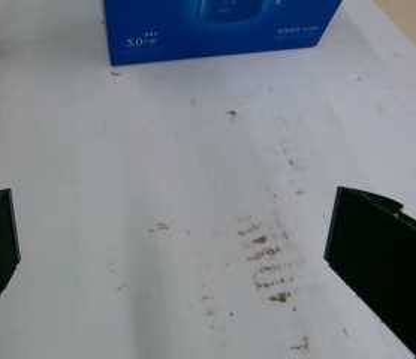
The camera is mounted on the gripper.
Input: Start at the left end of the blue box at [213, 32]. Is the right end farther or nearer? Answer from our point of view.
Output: Farther.
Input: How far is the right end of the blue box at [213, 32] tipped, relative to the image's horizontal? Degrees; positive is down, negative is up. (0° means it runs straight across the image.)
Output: -3
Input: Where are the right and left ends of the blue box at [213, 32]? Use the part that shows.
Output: [335, 27] and [106, 38]
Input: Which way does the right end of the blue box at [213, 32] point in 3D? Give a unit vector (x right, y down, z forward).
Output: x=0.95, y=-0.09, z=0.31
